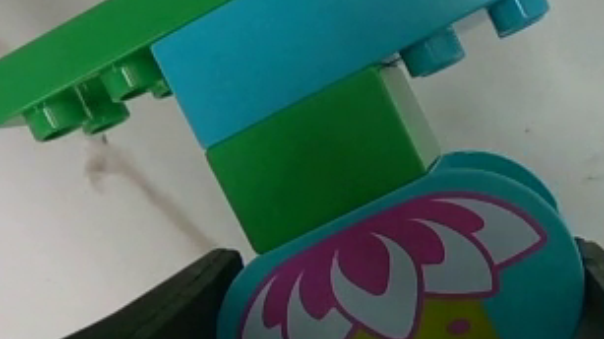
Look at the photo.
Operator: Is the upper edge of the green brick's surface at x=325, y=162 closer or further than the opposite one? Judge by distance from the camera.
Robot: Closer.
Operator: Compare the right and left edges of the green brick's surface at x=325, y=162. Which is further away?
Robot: The left edge.
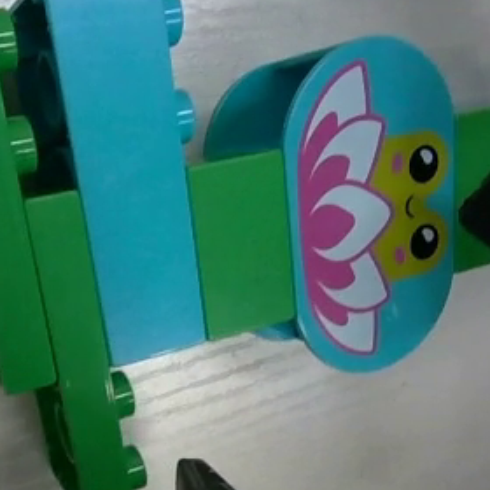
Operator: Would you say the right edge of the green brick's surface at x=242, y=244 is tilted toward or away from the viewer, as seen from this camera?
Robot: Away from the viewer.
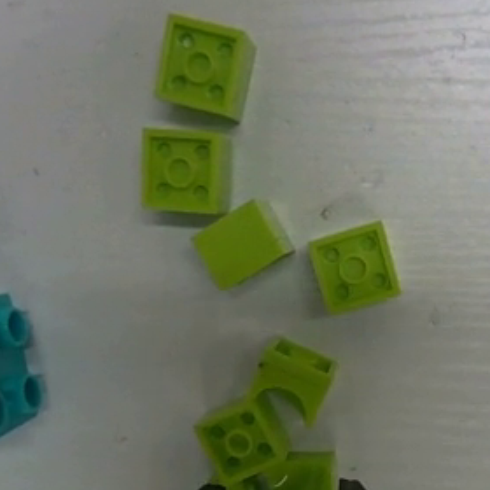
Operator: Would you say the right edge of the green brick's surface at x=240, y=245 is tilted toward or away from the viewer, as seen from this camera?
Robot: Toward the viewer.
